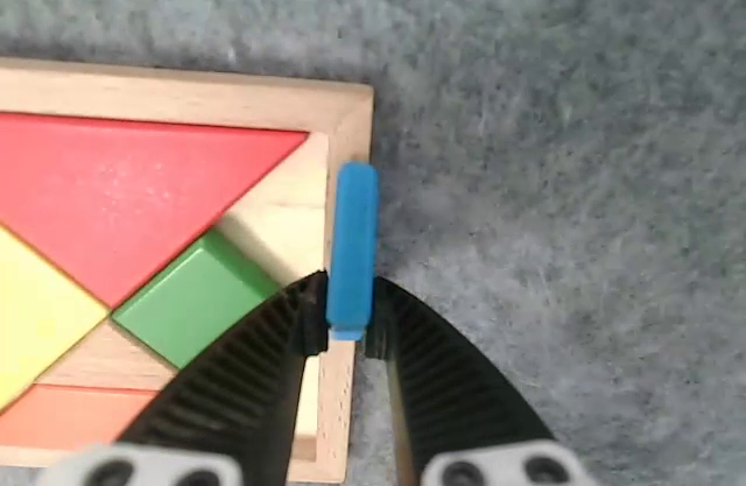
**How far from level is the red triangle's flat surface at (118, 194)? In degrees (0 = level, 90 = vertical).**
1°

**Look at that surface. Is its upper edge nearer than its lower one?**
yes

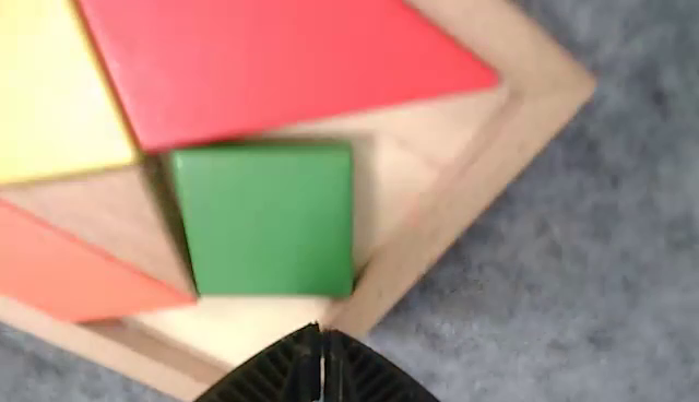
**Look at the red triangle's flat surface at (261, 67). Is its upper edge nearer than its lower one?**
yes

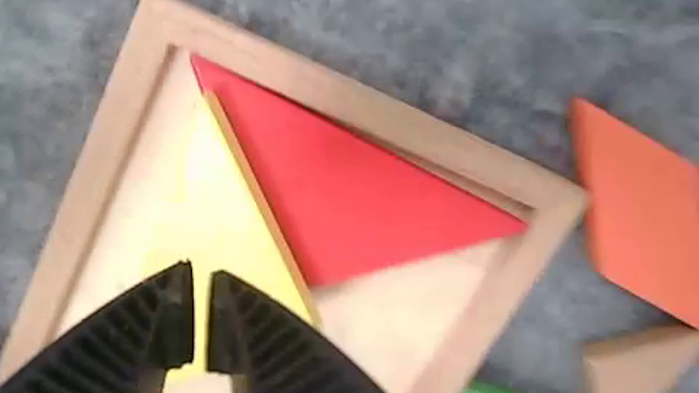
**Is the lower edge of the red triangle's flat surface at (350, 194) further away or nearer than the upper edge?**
further away

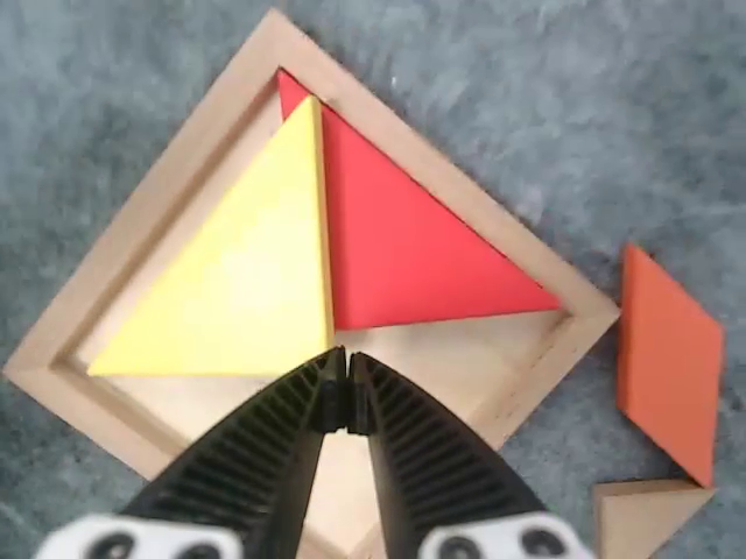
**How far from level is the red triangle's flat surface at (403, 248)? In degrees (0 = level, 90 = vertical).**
1°

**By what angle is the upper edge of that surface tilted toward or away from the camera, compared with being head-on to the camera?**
4° toward the camera

